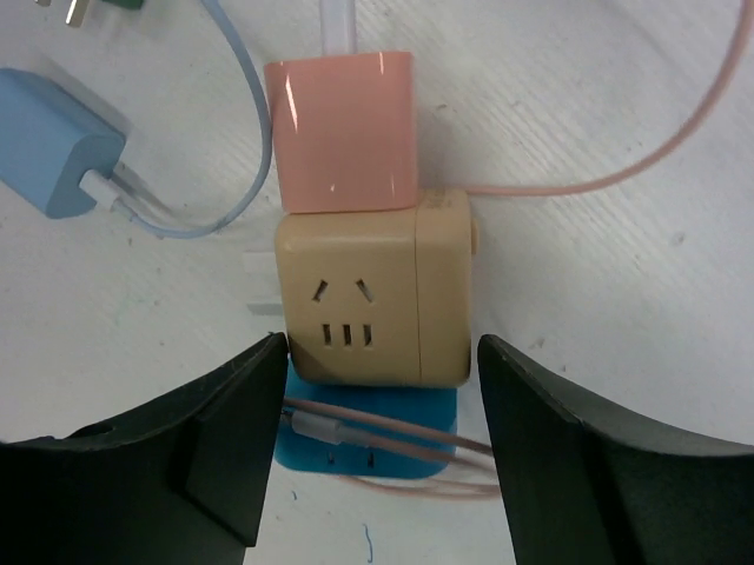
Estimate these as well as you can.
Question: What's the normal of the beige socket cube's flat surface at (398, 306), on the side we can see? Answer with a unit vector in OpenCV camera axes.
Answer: [-0.15, 0.28, -0.95]

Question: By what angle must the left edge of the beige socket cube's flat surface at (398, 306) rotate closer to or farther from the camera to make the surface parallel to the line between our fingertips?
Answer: Turn it 7° closer to the camera.

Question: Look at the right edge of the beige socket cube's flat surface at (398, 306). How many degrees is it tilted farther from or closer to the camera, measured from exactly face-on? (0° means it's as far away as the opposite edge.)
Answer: 6° closer.

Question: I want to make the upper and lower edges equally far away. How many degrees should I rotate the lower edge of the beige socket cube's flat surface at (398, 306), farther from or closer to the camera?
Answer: Turn it 19° closer to the camera.

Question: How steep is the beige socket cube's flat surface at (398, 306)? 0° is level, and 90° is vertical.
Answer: 3°.

